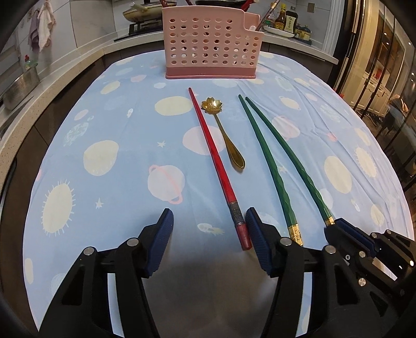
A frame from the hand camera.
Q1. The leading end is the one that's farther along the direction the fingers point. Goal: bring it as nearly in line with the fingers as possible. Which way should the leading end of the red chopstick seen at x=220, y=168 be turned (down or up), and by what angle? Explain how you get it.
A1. Ends: upper x=189, y=87; lower x=248, y=249
Axis, lower to upper (right, down, forward): x=-0.25, y=-0.80, z=0.54
Fingers: x=-0.01, y=-0.26, z=0.96
Result: Turn it 40 deg down.

